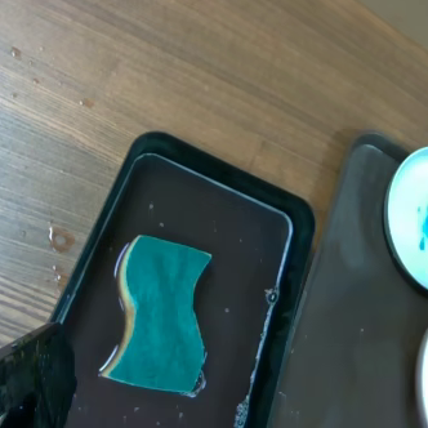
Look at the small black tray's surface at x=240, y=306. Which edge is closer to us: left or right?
the left edge
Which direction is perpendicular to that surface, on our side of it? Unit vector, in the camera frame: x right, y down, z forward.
x=0.30, y=-0.24, z=-0.92
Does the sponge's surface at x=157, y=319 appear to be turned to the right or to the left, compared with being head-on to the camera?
to the right
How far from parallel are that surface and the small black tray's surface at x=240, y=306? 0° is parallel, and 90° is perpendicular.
1°
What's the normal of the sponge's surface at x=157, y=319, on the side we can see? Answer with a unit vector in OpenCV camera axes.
x=0.29, y=-0.25, z=-0.92
